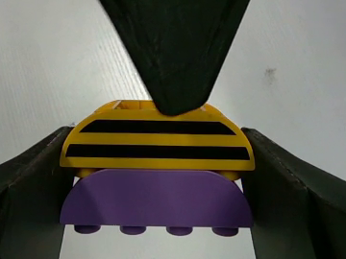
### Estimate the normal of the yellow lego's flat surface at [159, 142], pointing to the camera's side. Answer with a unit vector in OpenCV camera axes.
x=0.01, y=0.01, z=-1.00

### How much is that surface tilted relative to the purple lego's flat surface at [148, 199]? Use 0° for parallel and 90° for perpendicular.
13°

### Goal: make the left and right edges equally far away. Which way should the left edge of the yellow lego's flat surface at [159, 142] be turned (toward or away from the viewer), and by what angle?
turn it toward the viewer by 2°

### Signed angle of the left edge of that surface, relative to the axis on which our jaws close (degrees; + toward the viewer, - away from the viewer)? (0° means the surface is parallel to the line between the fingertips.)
-1

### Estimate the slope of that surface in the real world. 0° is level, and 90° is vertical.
18°

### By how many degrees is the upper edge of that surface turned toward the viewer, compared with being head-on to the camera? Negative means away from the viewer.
3

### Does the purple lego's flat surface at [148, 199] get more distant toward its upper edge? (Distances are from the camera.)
no

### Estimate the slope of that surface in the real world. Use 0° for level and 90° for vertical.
28°

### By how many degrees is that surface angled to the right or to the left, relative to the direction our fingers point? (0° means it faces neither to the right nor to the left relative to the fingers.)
left by 1°

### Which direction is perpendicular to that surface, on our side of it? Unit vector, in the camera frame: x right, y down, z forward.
x=0.01, y=0.24, z=-0.97

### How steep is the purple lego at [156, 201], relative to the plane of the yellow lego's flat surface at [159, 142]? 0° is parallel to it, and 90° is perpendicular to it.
1°

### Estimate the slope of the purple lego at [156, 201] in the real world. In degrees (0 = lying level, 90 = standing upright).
13°

